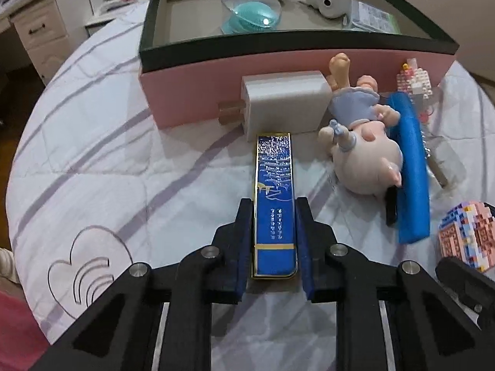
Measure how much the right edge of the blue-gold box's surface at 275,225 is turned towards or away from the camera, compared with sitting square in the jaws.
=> 3° away from the camera.
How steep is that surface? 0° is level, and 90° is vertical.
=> 3°.
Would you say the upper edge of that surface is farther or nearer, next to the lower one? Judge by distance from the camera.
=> Farther.
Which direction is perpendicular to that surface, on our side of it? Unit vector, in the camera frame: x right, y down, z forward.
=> x=-0.02, y=-0.40, z=-0.91
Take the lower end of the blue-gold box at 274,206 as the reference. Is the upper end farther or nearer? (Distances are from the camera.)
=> Farther.
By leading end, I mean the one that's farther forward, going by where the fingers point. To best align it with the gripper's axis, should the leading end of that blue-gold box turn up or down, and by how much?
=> Turn it 41° down.
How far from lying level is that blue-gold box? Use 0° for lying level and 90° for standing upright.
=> 0°.
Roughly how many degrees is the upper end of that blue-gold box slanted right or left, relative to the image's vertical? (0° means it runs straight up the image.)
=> 1° left.
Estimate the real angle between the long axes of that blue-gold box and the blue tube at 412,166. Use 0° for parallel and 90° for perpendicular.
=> 13°.
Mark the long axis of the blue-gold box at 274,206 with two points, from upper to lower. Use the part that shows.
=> 273,133 and 275,278
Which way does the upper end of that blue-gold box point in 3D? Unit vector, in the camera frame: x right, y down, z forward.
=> x=0.04, y=-0.91, z=0.41
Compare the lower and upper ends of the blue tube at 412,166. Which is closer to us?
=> The lower end.
